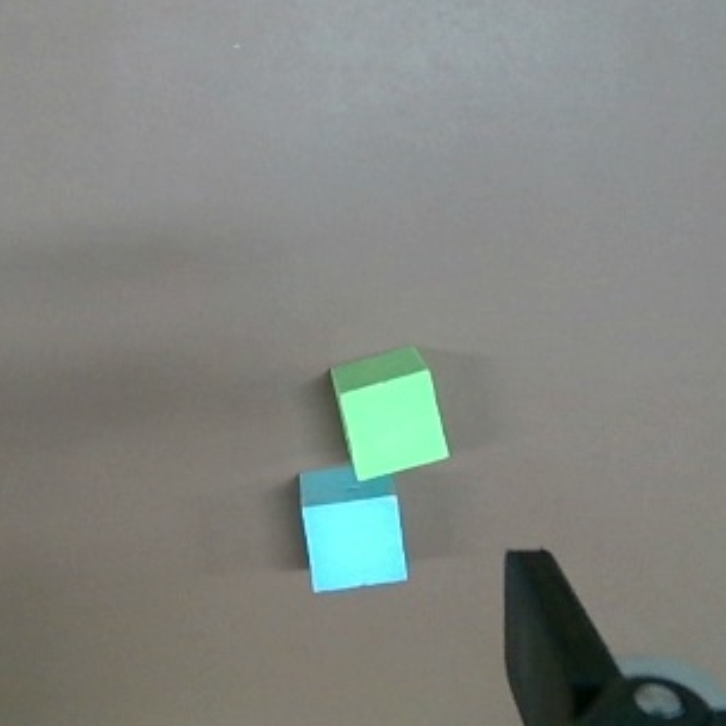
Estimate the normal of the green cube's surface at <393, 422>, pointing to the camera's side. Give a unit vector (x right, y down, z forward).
x=0.08, y=0.27, z=-0.96
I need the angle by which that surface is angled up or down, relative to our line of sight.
Down by 20 deg.
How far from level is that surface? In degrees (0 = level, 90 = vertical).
1 deg.
